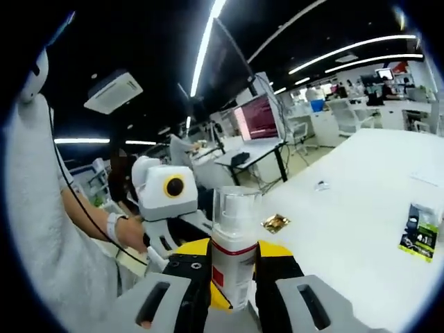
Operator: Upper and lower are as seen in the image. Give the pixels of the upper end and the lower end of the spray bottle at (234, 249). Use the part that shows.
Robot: (237, 186) and (231, 310)
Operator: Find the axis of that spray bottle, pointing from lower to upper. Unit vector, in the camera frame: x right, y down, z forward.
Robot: (0.03, -1.00, 0.02)
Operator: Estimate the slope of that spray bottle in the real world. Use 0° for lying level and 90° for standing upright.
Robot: 61 degrees
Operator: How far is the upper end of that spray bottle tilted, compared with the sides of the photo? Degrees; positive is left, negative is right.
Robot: -3
